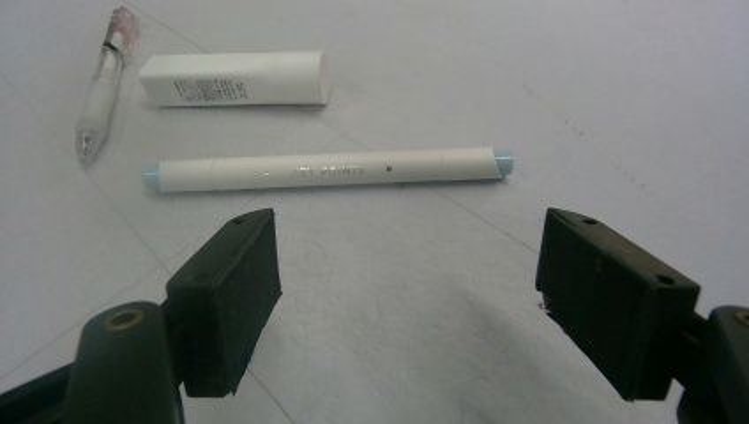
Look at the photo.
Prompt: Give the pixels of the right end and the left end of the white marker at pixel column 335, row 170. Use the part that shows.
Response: column 513, row 162 and column 143, row 179

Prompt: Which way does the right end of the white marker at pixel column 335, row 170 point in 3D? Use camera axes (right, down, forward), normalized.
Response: x=1.00, y=-0.05, z=0.00

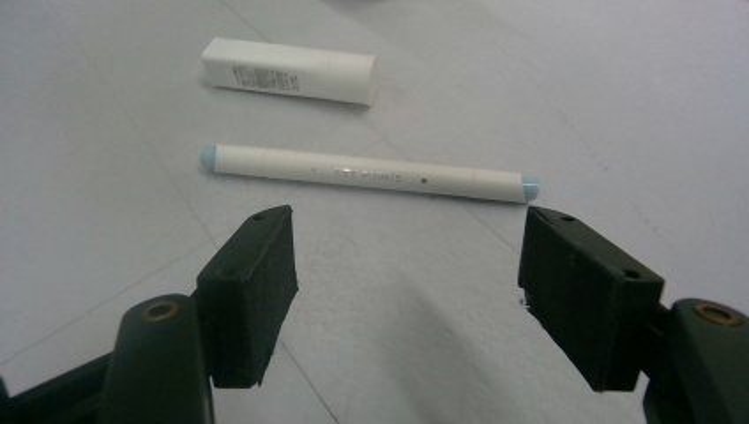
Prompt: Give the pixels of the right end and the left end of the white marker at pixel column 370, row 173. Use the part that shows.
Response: column 538, row 189 and column 200, row 157

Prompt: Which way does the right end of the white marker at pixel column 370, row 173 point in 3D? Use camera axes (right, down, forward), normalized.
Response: x=0.99, y=0.10, z=-0.03

